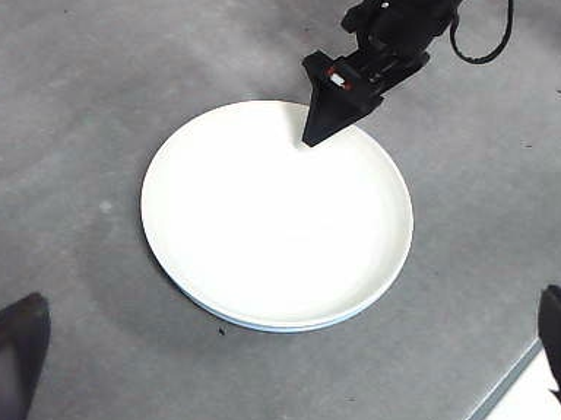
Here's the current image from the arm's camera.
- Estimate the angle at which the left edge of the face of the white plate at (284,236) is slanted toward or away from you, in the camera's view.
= 2 deg toward me.
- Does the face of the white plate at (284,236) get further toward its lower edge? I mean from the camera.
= Nope.
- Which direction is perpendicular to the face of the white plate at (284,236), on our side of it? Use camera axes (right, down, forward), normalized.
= (0.03, -0.49, -0.87)
